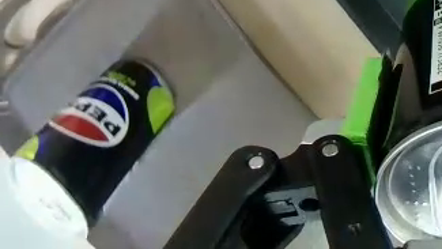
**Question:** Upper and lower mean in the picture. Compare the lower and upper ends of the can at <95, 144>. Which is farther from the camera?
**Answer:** the upper end

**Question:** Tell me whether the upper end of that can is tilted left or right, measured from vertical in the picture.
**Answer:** right

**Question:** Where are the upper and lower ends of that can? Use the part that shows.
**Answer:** <152, 67> and <44, 222>

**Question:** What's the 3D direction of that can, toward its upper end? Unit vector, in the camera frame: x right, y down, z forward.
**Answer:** x=0.31, y=-0.63, z=0.71

